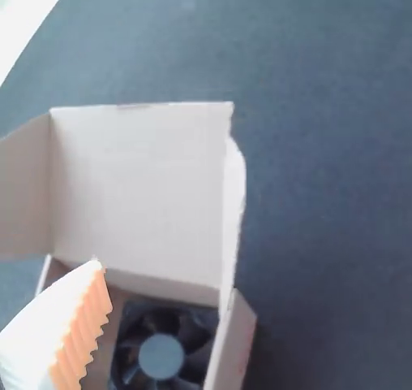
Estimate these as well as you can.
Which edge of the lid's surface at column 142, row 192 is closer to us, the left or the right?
The right edge.
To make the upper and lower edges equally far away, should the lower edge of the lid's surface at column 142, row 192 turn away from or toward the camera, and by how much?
Turn it 7 deg toward the camera.
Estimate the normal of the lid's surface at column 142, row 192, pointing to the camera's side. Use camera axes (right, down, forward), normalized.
x=-0.35, y=0.11, z=-0.93
